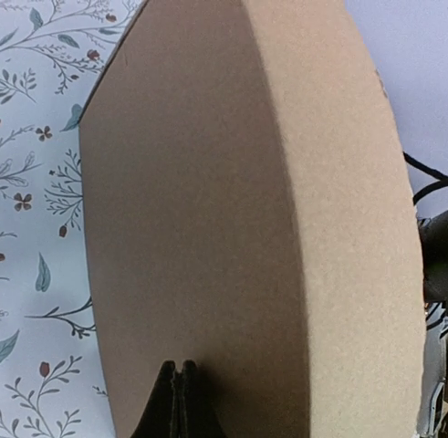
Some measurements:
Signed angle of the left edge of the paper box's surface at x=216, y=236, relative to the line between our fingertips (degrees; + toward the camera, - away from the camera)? -61
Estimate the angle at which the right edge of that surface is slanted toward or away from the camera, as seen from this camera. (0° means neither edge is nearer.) Toward by 54 degrees.
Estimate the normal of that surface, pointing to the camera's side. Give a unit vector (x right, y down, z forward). [-0.80, 0.03, -0.60]
